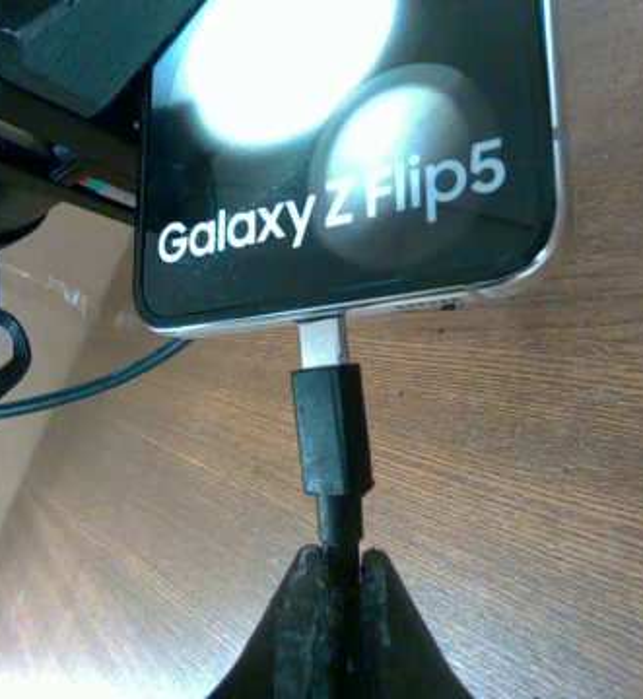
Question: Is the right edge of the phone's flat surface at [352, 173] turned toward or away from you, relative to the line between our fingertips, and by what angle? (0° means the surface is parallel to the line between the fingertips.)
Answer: 28° toward

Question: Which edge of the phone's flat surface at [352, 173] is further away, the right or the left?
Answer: left

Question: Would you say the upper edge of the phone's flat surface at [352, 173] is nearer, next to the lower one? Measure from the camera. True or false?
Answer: false

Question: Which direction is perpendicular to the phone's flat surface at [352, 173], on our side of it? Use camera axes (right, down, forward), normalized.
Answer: (-0.52, -0.11, -0.85)

